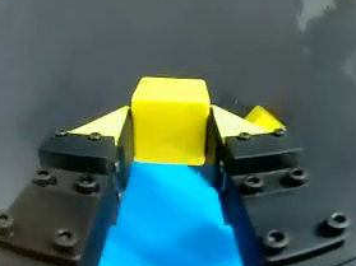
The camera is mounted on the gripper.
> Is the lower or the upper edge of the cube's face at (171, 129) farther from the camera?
Lower.
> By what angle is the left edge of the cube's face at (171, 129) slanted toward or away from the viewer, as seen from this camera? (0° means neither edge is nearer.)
Away by 4°.
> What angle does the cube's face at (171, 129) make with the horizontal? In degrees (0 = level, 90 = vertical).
14°.
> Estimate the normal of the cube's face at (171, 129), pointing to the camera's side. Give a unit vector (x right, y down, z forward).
[-0.04, 0.56, -0.83]
